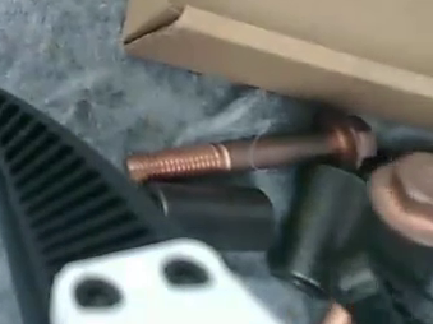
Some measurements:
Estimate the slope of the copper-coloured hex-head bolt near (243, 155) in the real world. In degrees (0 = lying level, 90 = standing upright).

5 degrees

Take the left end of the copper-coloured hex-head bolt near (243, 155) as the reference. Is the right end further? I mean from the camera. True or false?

true

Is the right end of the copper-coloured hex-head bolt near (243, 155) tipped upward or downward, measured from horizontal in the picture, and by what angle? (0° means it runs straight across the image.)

upward by 8 degrees

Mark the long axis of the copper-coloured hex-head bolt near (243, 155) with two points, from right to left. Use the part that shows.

(374, 136) and (127, 172)

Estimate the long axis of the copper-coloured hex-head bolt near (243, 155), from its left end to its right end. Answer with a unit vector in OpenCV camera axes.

[0.91, -0.17, 0.38]

